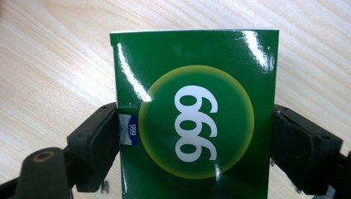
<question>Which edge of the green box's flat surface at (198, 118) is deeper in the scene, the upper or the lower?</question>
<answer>The lower edge</answer>
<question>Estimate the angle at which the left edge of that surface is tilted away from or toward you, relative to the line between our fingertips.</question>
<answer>3° away from me</answer>
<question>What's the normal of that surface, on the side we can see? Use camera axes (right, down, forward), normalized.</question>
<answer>[-0.04, 0.15, -0.99]</answer>
